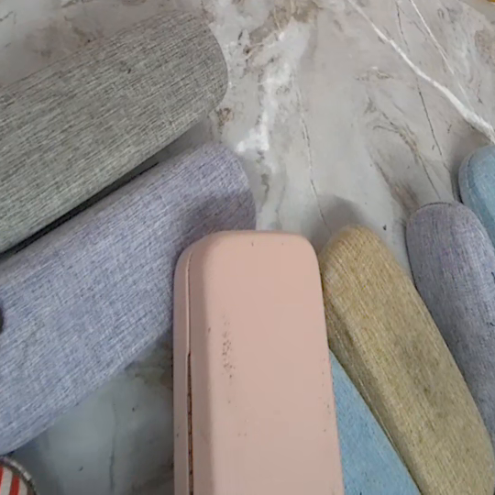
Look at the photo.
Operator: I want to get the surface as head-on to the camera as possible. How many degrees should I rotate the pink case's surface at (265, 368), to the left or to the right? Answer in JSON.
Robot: {"turn": "left", "degrees": 39}
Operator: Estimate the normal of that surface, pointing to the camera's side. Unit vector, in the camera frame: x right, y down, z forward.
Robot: (0.61, -0.14, -0.78)
